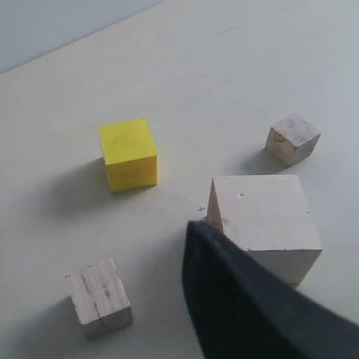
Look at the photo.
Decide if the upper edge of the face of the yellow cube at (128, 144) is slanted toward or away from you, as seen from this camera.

away from me

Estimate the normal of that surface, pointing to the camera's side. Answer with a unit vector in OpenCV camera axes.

[0.02, -0.55, -0.83]

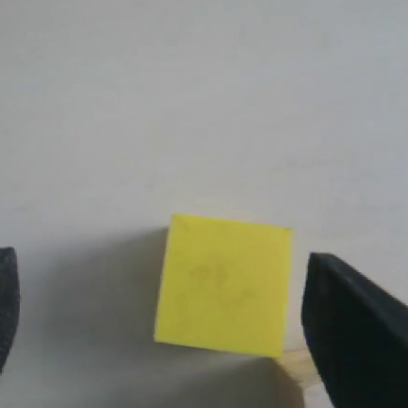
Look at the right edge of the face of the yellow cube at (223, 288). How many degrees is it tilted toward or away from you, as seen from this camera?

away from me by 3 degrees

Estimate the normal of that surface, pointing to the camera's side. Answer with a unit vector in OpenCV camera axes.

[0.02, -0.13, -0.99]

